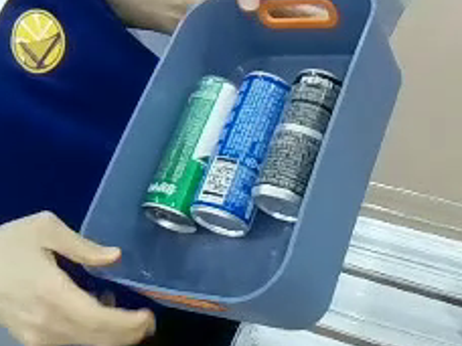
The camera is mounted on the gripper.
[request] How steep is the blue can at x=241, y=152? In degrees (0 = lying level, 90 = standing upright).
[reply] 7°
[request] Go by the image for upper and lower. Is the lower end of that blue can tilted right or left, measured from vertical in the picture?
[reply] left
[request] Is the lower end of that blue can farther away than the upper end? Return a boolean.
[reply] false
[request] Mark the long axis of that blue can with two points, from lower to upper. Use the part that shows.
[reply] x=217, y=232 and x=267, y=73
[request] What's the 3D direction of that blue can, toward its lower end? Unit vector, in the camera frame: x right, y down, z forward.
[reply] [-0.27, 0.89, -0.37]
